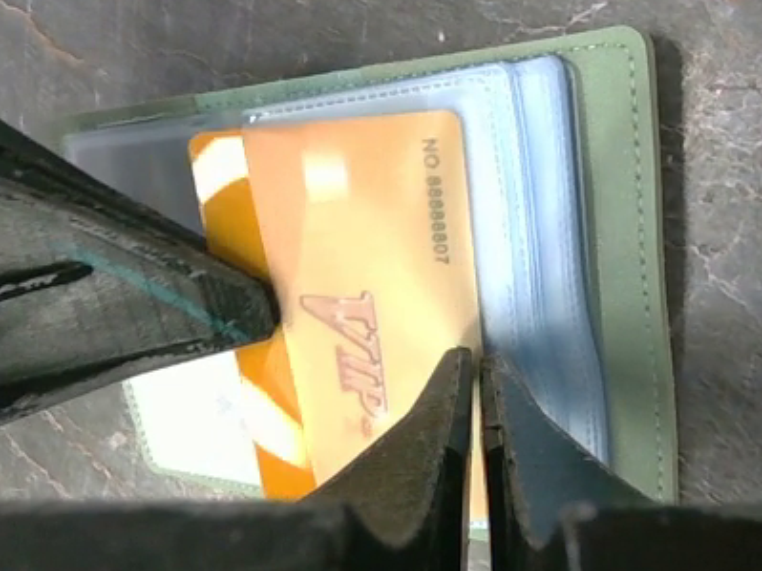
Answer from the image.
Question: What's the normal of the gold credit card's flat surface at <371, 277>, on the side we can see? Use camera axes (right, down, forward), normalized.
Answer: [-0.42, 0.24, -0.87]

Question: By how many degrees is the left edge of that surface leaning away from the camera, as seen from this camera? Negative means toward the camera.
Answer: 27

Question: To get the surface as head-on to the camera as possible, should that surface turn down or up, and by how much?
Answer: turn it 15 degrees up

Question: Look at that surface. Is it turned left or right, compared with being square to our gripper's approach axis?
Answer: left

